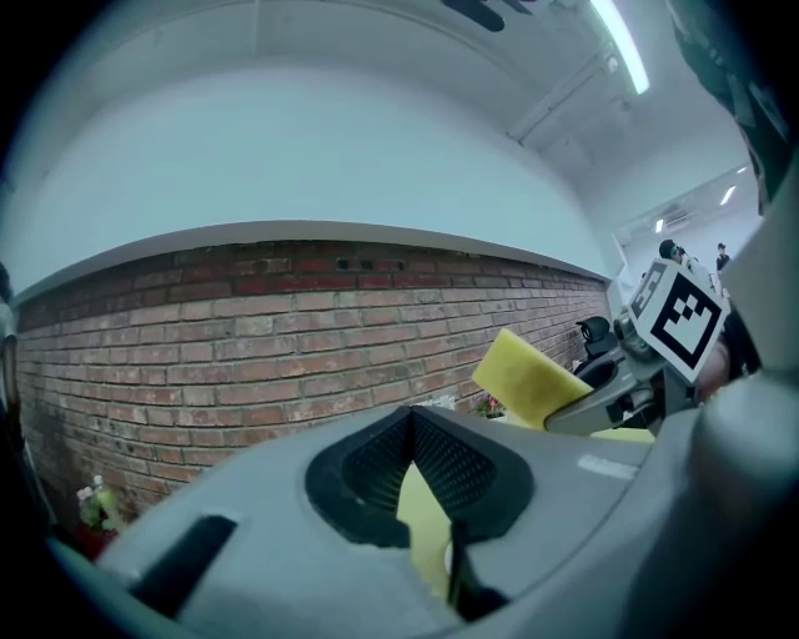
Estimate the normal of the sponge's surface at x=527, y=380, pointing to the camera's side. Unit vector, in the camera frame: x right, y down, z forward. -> [-0.60, -0.12, -0.79]
